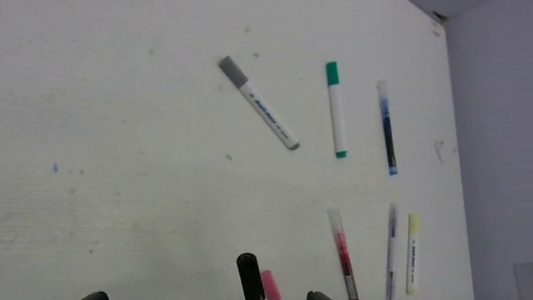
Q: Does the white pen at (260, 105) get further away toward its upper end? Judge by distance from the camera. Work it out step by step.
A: Ends: upper (222, 59); lower (296, 149)
Axis, lower to upper (right, down, forward): (-0.62, -0.70, -0.35)
Result: Nope.
